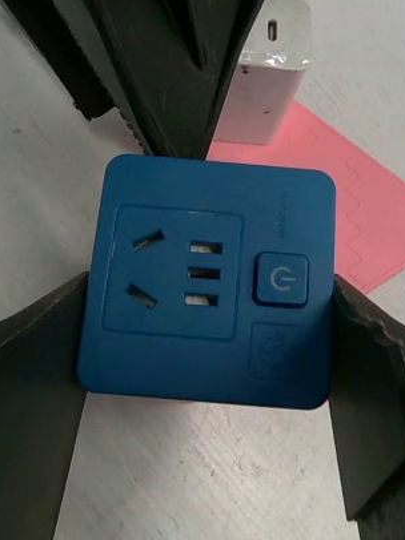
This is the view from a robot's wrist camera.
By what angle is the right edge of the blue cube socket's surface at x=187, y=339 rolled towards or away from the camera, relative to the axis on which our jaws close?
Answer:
Away from the camera by 2°.
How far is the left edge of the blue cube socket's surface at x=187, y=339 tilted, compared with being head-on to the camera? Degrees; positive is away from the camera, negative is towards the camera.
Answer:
3
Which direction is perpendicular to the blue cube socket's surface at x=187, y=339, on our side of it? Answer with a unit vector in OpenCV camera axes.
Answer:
(-0.02, -0.20, -0.98)
